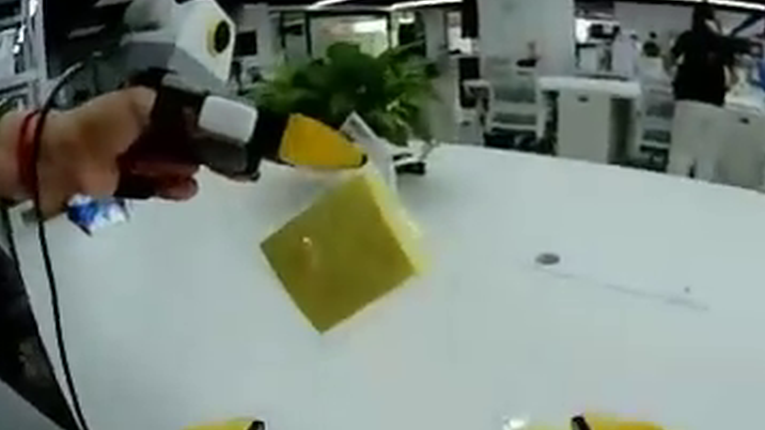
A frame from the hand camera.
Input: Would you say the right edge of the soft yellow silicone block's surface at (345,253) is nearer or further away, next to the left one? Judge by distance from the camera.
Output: nearer
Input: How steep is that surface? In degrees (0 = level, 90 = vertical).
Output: 70 degrees
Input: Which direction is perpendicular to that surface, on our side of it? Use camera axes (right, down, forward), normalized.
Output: x=-0.22, y=0.02, z=-0.98
